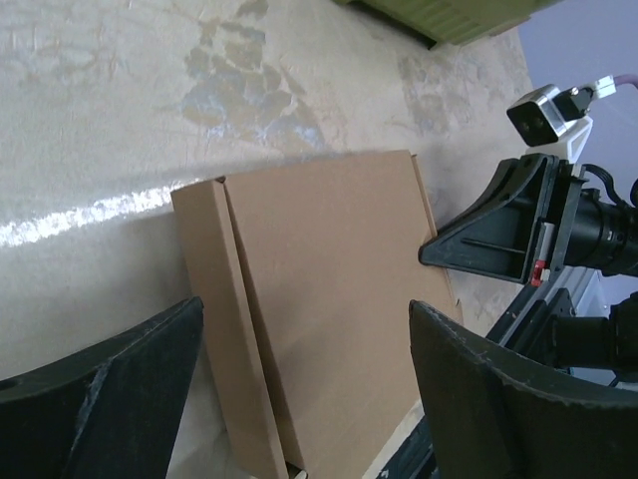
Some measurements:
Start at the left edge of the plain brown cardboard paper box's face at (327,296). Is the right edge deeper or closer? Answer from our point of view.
deeper
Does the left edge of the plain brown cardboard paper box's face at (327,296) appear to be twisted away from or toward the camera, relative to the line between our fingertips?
toward the camera
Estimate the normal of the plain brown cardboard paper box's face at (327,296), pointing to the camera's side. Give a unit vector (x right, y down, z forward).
[0.76, -0.17, -0.63]
